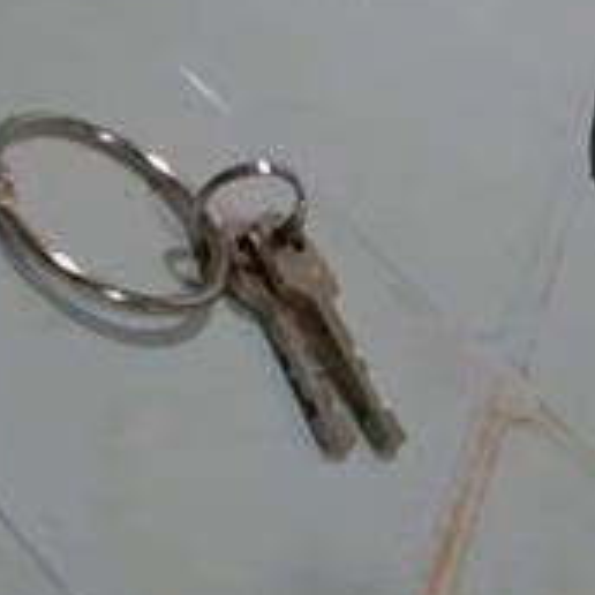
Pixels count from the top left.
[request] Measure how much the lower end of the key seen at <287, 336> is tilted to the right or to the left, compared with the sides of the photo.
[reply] 26 degrees right
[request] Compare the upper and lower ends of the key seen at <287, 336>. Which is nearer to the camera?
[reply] lower
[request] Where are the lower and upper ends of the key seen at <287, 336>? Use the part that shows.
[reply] <345, 454> and <231, 224>
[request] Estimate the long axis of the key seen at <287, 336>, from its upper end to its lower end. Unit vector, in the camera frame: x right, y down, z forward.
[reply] x=0.40, y=0.78, z=-0.48
